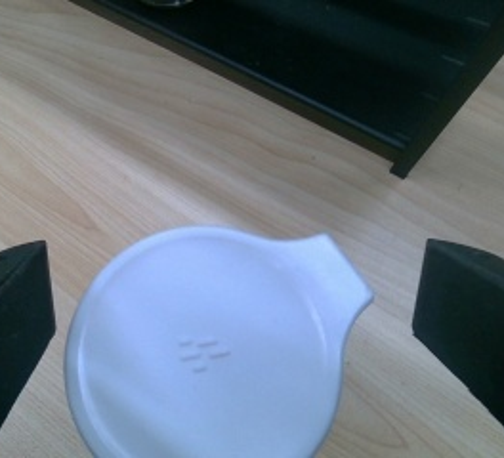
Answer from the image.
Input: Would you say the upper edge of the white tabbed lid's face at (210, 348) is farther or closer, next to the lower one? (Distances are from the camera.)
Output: Farther
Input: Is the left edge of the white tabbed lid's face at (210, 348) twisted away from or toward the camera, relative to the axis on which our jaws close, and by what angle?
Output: Away from the camera by 4 degrees
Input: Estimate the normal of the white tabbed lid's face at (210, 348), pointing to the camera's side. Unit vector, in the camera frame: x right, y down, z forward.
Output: x=0.07, y=-0.42, z=-0.90
